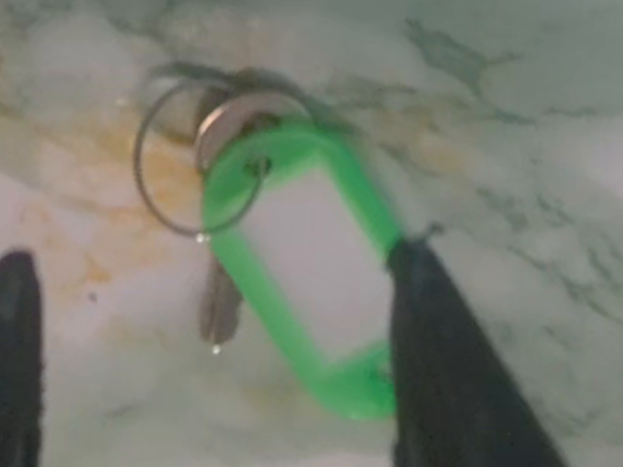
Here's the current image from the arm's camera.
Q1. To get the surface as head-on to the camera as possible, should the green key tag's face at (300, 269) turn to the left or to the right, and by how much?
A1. Turn it left by 10°.

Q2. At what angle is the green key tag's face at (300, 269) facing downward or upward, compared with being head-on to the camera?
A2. Down by 43°.

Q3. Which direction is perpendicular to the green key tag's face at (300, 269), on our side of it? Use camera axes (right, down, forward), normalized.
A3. (0.14, 0.65, -0.74)

